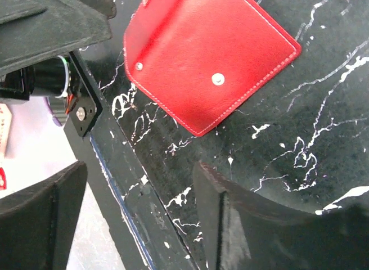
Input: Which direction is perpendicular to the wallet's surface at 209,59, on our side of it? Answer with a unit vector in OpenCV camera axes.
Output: x=-0.24, y=0.43, z=-0.87
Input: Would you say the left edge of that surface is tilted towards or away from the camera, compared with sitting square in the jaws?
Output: away from the camera
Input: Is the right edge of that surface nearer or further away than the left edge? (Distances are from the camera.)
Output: nearer
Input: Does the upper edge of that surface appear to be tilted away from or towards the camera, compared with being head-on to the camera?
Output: towards the camera
